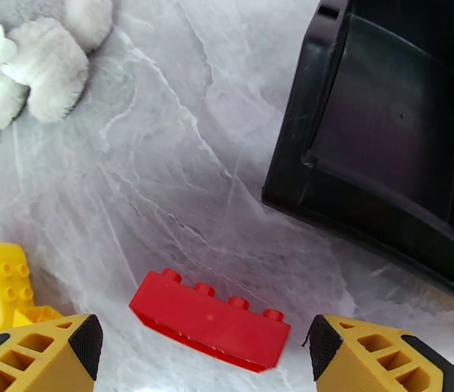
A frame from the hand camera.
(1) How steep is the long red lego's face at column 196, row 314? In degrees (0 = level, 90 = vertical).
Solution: 24°
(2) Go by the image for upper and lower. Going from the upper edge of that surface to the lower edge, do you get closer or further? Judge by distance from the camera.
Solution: Closer
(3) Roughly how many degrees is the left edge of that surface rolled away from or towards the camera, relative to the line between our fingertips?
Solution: Away by 1°
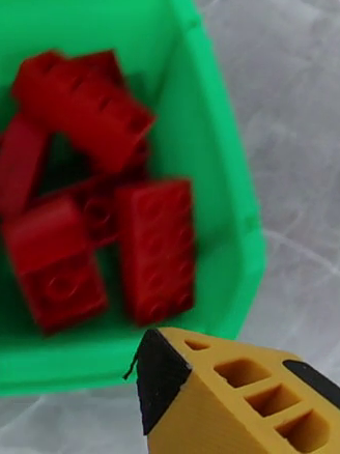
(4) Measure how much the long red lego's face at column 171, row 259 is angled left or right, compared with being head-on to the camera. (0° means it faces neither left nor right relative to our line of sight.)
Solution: Right by 26°
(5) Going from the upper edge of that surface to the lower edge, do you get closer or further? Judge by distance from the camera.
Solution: Further
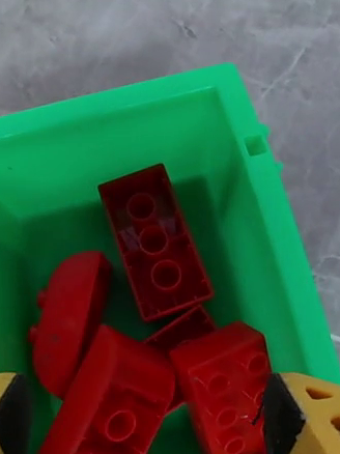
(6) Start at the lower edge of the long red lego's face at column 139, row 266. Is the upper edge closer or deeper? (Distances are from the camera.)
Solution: Deeper
